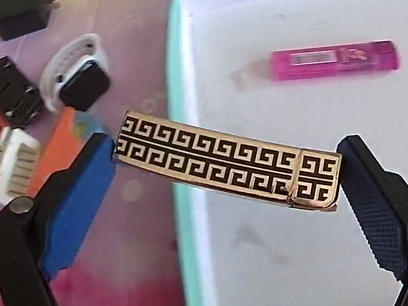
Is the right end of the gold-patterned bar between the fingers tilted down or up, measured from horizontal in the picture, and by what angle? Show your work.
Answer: Ends: right 341,185; left 117,136
Result: 12° down
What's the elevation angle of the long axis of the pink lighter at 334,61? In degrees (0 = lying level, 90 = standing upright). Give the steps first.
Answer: Ends: left 269,68; right 398,52
Axis, right to left (right, down, forward): x=-0.97, y=0.06, z=0.22
Up: x=-0.21, y=-0.29, z=-0.93
Result: 1°
